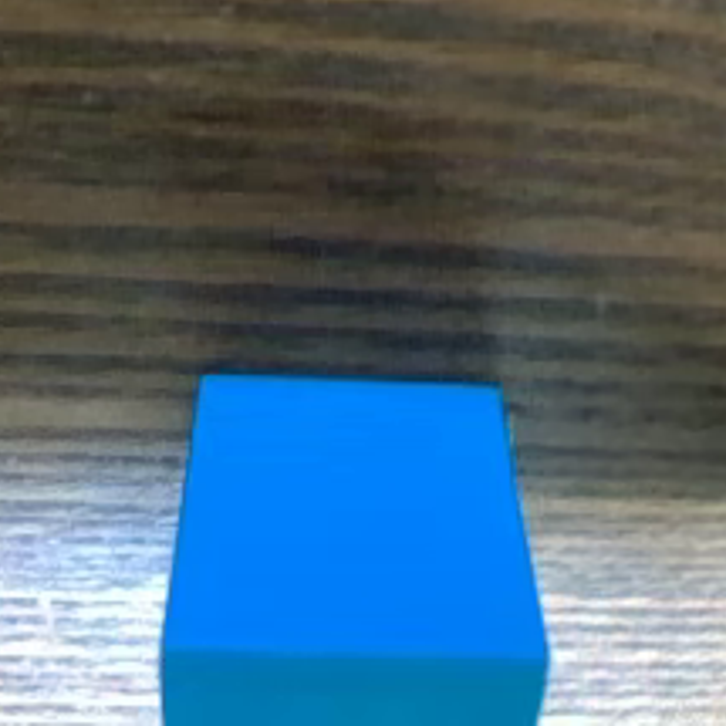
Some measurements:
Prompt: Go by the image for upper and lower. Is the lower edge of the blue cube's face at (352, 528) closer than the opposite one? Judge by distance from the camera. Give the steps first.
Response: Normal (right, down, forward): [0.06, -0.76, -0.65]
Result: yes

